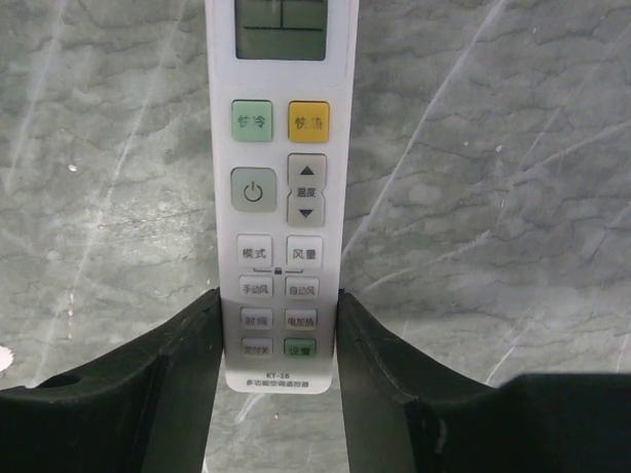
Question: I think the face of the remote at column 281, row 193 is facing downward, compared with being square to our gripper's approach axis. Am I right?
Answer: nope

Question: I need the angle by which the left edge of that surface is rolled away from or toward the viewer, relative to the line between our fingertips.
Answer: 0 degrees

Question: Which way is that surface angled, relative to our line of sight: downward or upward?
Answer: downward

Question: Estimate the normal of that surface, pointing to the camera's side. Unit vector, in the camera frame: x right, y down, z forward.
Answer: (0.03, 0.39, -0.92)

